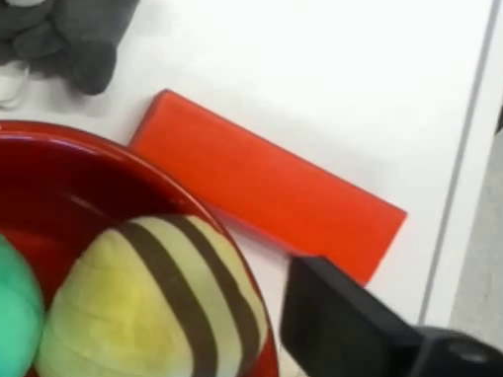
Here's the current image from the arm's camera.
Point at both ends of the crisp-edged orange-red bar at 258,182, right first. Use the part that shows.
386,256 and 143,116
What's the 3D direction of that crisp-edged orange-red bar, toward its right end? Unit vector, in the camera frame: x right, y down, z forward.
[0.81, 0.51, 0.29]
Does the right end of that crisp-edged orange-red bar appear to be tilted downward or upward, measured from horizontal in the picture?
Down.
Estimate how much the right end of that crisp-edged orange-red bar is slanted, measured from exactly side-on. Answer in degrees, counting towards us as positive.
-17
